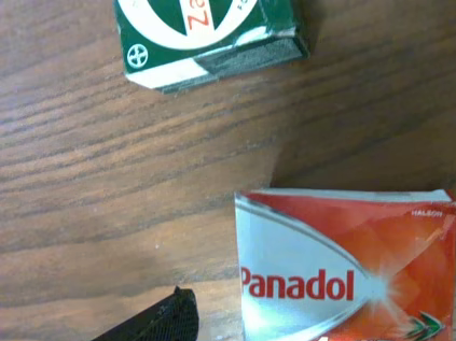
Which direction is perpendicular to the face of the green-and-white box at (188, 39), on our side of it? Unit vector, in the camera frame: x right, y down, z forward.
x=-0.41, y=0.03, z=-0.91
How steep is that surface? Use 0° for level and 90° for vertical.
3°
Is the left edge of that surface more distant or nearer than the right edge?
more distant
